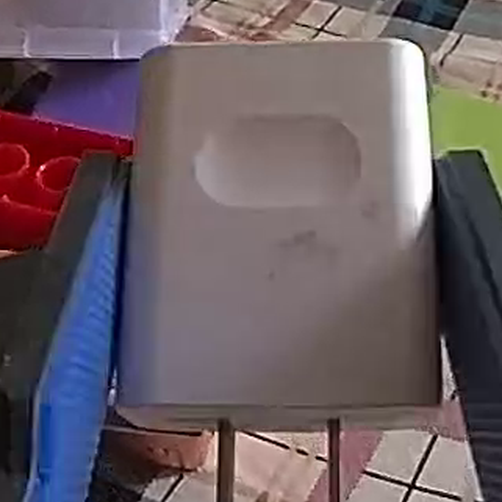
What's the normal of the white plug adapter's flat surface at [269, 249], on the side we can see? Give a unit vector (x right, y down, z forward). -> (-0.06, -0.27, -0.96)
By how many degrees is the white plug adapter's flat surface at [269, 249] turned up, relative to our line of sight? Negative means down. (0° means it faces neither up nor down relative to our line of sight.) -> 16
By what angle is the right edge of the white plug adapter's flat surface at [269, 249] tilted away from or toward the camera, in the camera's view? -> 2° toward the camera
